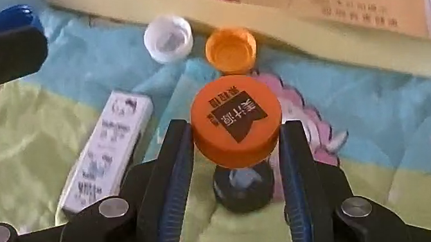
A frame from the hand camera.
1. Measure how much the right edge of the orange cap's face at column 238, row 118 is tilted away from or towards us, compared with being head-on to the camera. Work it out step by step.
Normal (right, down, forward): x=0.00, y=-0.48, z=-0.88
Result: 3 degrees away from us
